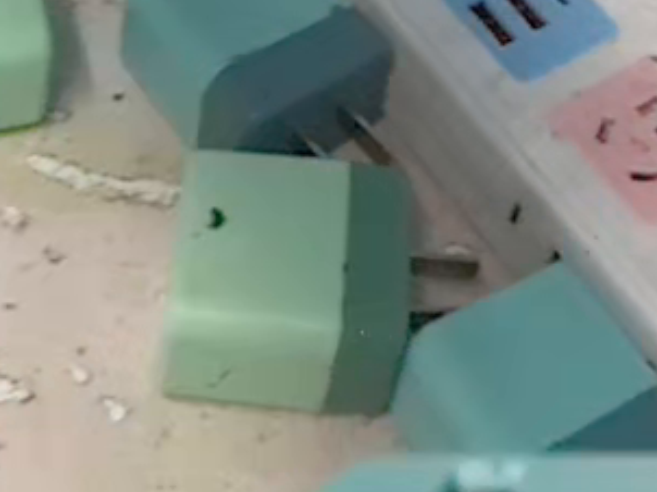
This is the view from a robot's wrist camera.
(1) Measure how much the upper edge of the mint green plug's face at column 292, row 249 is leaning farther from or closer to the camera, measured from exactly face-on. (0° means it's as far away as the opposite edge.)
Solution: 37° farther.
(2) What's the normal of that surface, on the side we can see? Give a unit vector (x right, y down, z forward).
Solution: [0.12, -0.59, -0.80]
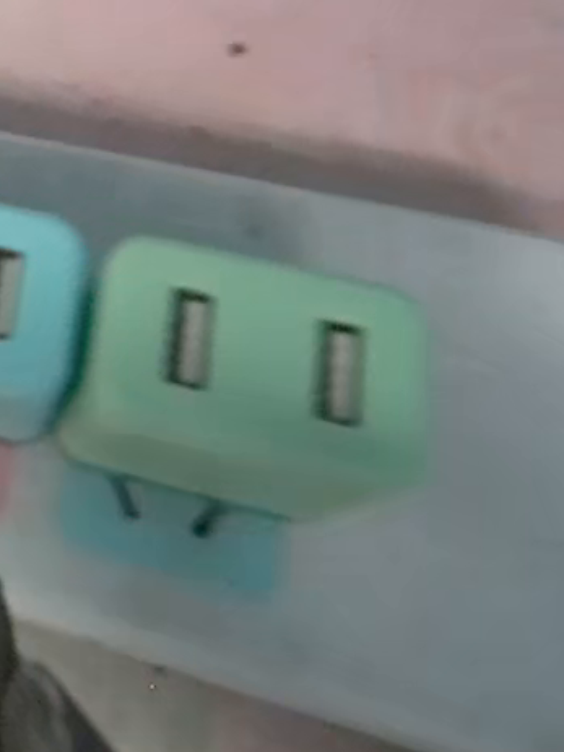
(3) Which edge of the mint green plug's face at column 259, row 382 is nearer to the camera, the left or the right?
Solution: Left.
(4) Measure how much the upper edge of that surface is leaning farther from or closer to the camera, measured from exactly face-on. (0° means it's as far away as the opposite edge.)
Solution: 11° farther.
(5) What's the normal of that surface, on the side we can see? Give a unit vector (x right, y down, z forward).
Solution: [0.27, -0.20, -0.94]
